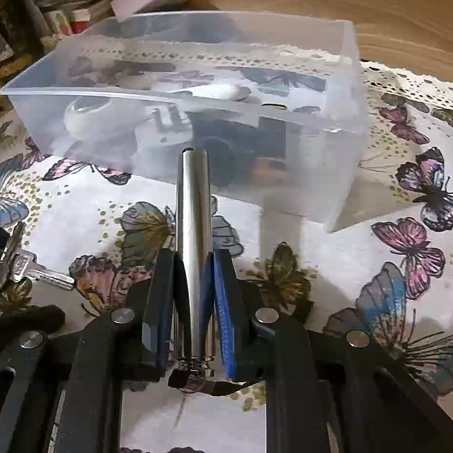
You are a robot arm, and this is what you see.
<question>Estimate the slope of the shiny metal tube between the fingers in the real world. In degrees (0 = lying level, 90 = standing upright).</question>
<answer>6°</answer>
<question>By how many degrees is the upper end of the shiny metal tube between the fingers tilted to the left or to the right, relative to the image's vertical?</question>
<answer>2° to the left</answer>
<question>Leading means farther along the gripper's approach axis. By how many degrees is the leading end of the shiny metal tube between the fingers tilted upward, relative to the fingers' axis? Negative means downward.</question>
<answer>39</answer>
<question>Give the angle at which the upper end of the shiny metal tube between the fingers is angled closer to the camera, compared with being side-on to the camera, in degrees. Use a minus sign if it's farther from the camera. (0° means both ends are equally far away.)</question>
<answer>-25</answer>
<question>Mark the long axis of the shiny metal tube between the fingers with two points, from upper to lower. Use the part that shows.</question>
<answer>(192, 148) and (199, 369)</answer>
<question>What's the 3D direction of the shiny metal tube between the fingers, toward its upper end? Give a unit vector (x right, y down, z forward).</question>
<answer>x=-0.09, y=-0.88, z=0.47</answer>
